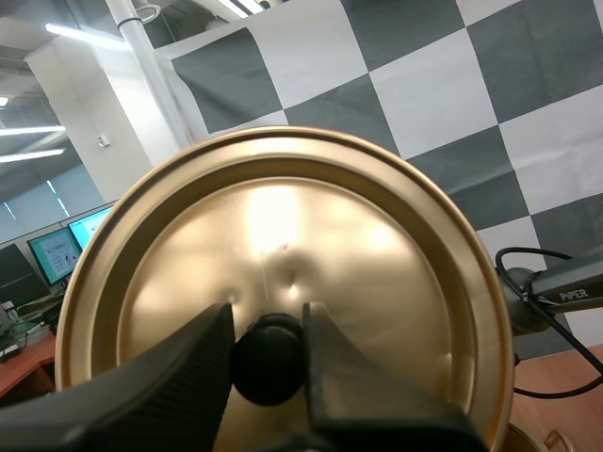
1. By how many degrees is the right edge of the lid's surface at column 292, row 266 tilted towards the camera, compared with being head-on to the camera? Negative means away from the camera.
6
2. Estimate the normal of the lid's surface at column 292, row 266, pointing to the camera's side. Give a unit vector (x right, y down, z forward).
x=-0.07, y=-0.16, z=-0.99
